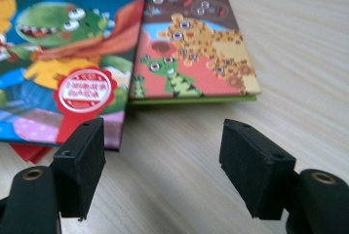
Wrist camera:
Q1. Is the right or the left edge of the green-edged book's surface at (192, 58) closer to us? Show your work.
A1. Normal (right, down, forward): x=0.08, y=-0.49, z=-0.87
Result: left

